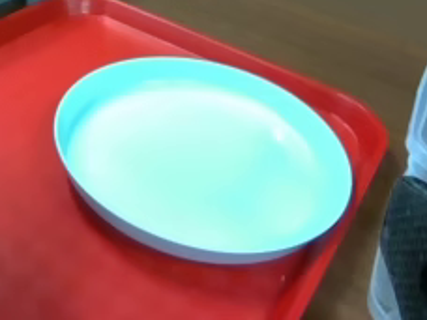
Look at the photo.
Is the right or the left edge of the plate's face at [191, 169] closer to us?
Left
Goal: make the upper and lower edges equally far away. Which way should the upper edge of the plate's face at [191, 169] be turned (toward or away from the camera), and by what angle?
Turn it 48 deg toward the camera
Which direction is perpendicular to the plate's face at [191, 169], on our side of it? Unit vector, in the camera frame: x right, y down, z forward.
x=0.19, y=-0.75, z=-0.64
